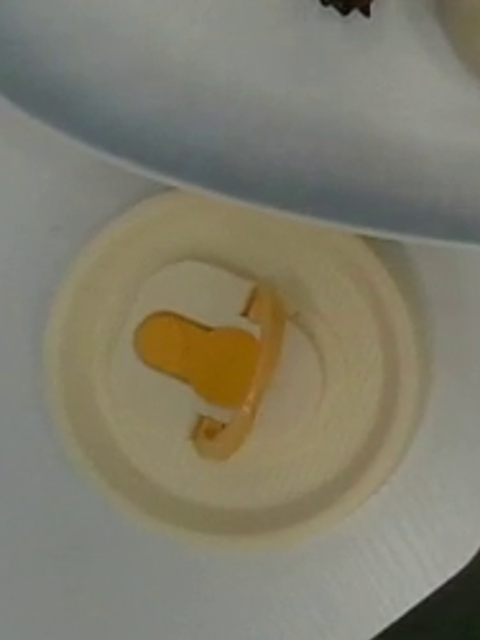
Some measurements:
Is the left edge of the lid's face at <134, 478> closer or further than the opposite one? further
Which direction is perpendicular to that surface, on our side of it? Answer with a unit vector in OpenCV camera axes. [-0.31, 0.04, -0.95]
